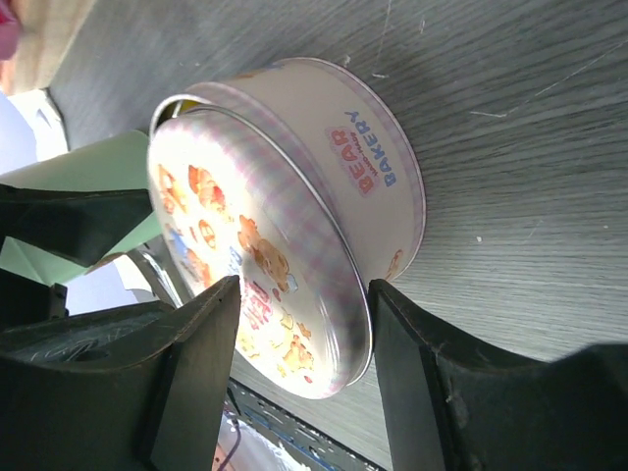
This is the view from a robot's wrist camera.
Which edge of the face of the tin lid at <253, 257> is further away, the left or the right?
left
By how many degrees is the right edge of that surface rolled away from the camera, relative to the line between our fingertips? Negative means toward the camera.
-43
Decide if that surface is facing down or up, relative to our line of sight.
down
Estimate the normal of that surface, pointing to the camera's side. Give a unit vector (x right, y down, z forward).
(-0.67, 0.43, -0.60)
